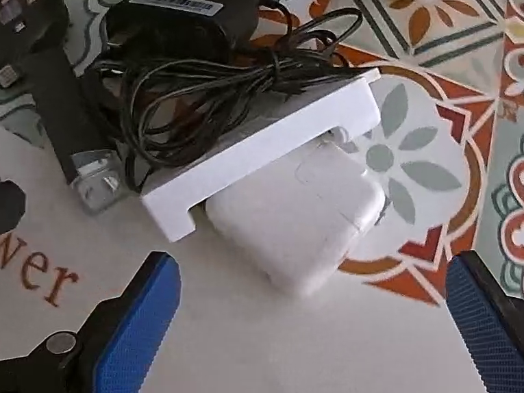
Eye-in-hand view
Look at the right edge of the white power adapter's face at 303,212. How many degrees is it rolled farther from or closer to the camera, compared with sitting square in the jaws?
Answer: 3° farther.
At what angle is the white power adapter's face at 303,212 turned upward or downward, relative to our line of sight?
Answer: 15° up.
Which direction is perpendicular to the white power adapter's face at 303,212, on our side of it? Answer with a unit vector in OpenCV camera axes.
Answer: (-0.05, -0.30, -0.95)
